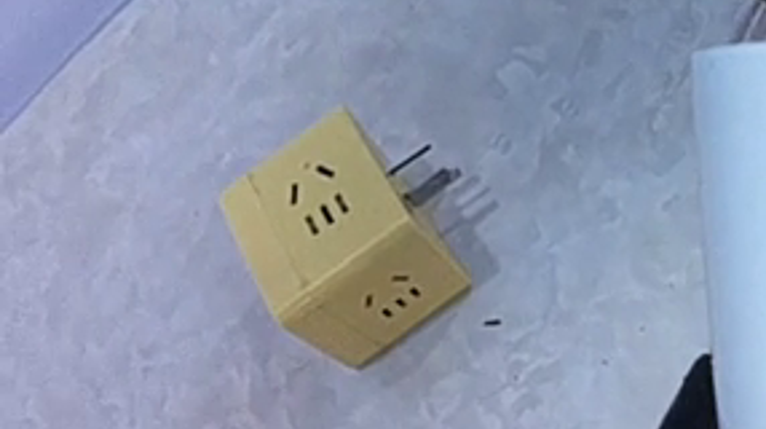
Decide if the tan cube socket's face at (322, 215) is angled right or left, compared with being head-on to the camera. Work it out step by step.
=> Normal (right, down, forward): (-0.40, -0.37, -0.84)
Result: Left.
